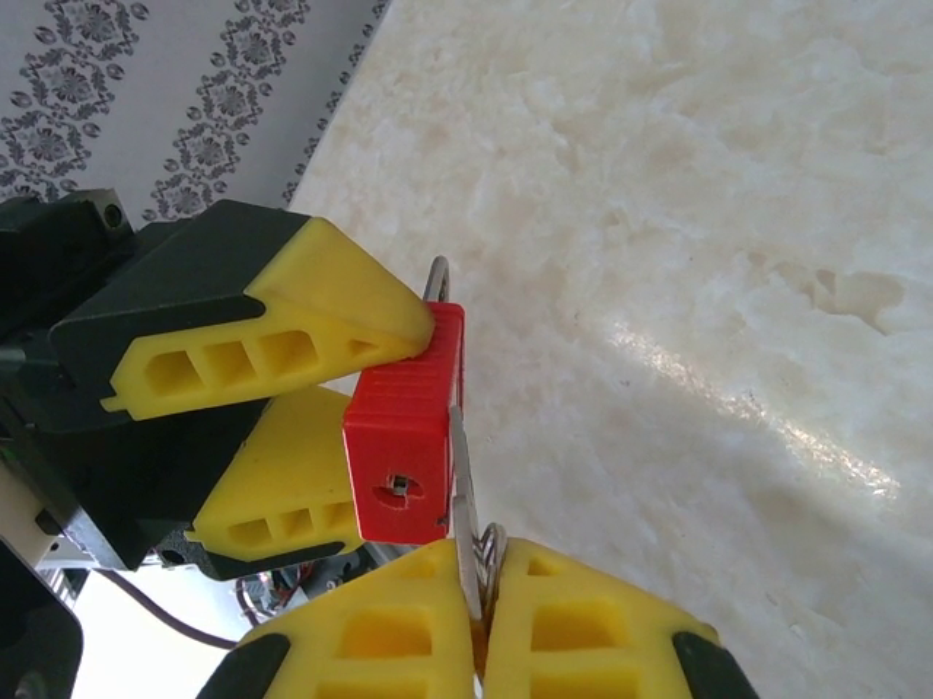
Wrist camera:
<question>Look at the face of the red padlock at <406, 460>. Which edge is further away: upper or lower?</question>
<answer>The lower edge</answer>
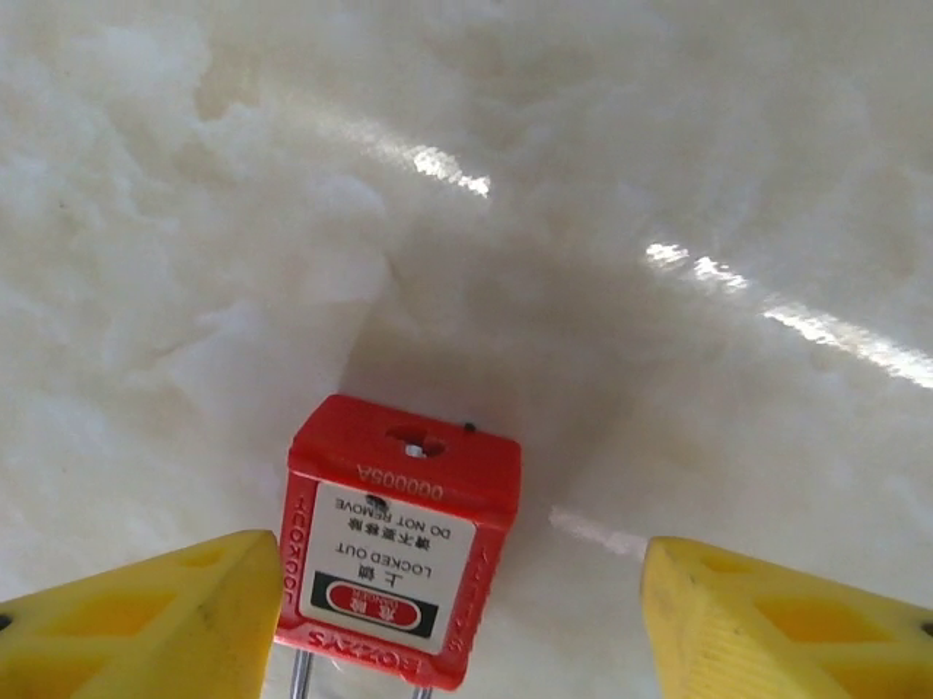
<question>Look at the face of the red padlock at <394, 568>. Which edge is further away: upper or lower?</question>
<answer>The lower edge</answer>
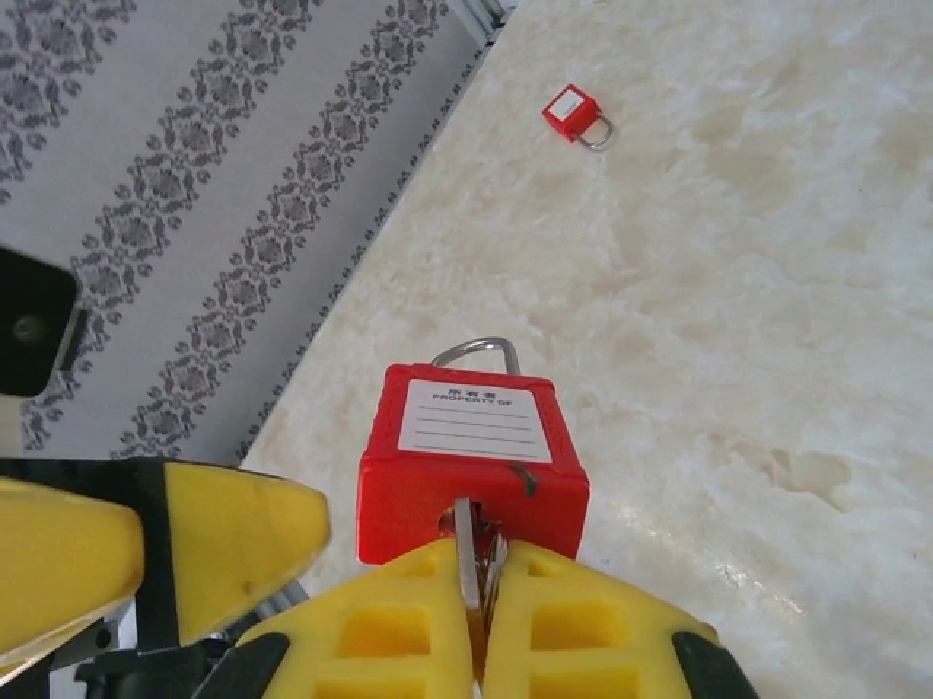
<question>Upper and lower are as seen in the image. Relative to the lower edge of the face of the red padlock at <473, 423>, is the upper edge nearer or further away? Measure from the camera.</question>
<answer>Further away</answer>
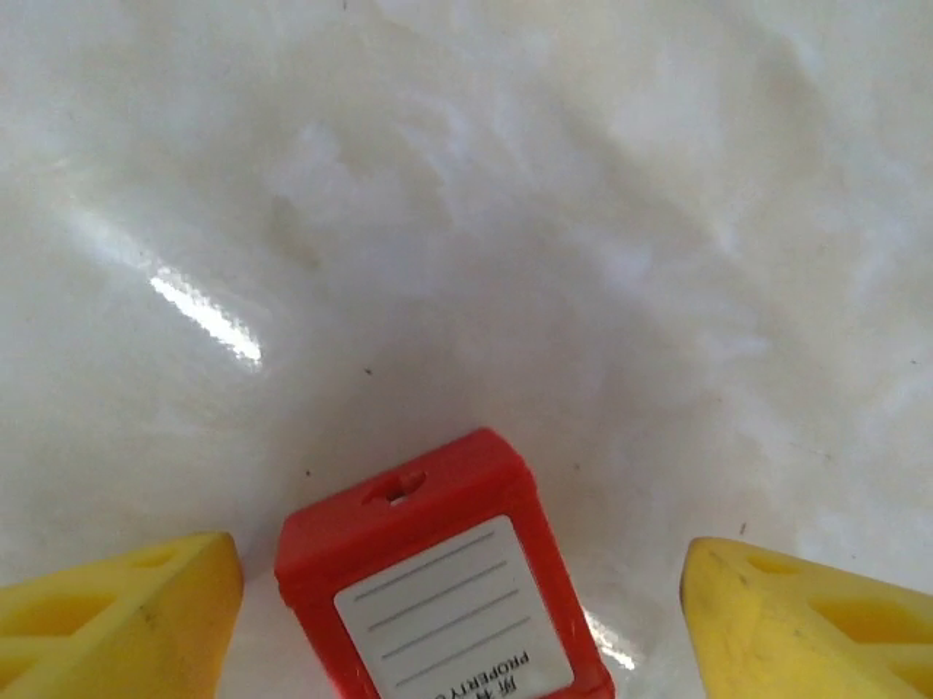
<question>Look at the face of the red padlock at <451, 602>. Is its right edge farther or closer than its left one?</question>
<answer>Farther</answer>
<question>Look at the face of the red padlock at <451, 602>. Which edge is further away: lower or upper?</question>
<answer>The lower edge</answer>
